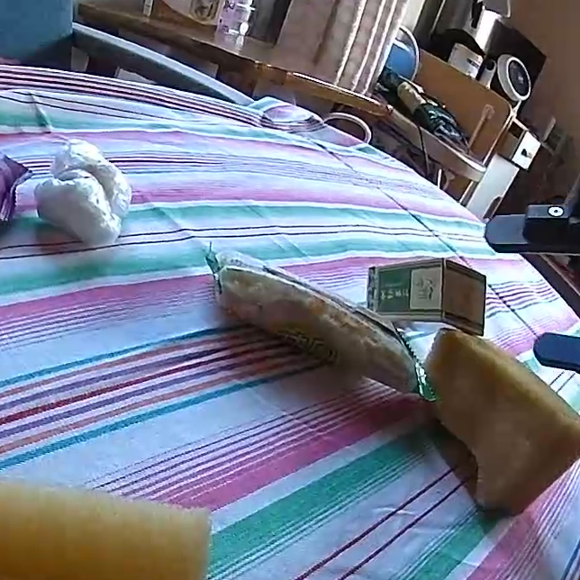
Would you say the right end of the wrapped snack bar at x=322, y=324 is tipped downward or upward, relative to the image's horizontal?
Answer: Down
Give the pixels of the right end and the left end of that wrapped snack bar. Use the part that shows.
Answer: x=436, y=387 and x=203, y=271
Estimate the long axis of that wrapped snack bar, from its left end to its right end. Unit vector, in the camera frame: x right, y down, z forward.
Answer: x=0.92, y=0.39, z=0.01
